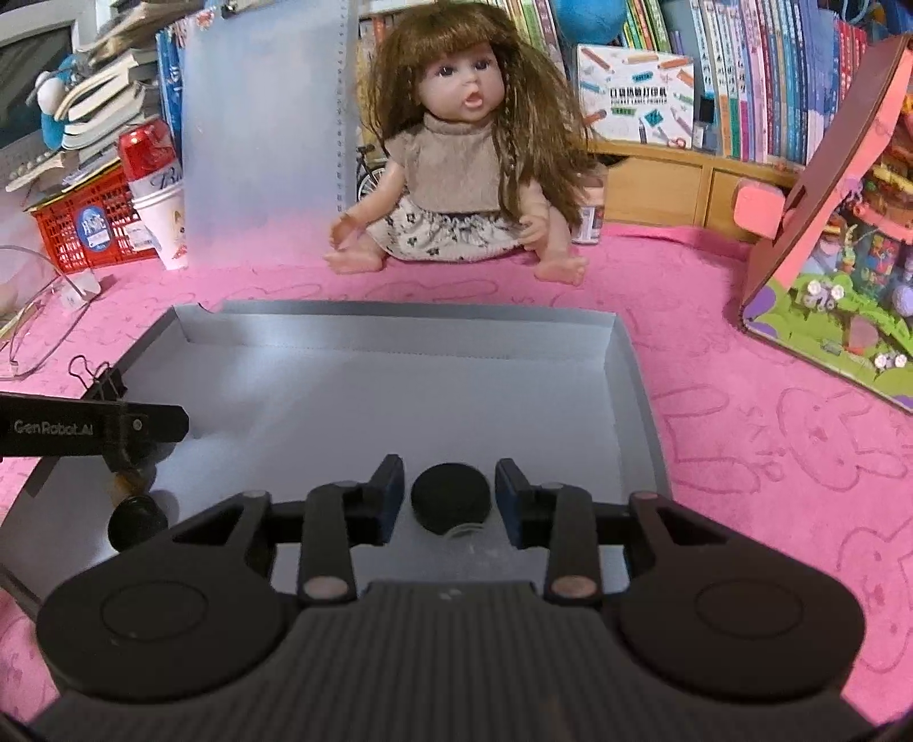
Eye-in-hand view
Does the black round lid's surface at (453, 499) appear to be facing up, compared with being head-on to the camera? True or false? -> true
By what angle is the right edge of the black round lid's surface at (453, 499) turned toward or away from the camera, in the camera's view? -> 5° toward the camera
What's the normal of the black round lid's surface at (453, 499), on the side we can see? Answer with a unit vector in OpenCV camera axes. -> x=-0.07, y=-0.71, z=-0.70
